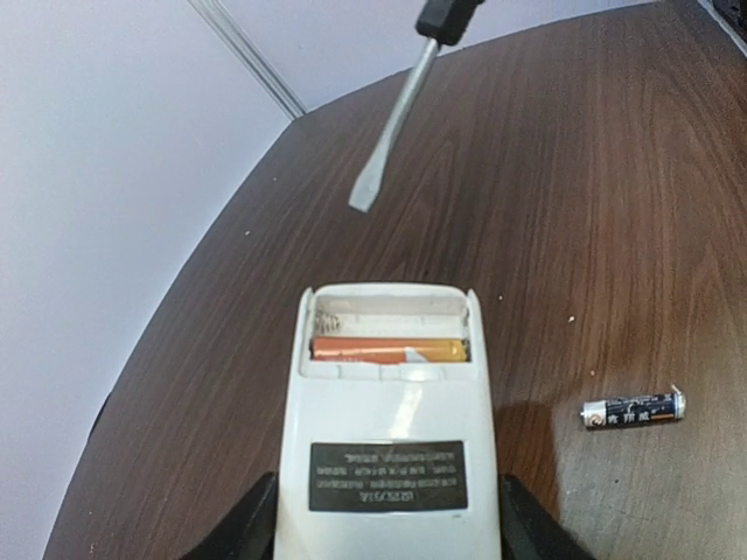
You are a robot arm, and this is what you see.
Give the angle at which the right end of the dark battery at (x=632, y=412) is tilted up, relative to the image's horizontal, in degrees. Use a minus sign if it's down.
6
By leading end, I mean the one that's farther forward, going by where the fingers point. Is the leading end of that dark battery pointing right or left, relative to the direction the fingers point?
Left
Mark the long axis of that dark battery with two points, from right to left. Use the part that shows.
(x=686, y=405) and (x=579, y=417)
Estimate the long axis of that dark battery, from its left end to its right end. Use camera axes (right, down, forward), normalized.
(0.81, -0.17, -0.56)
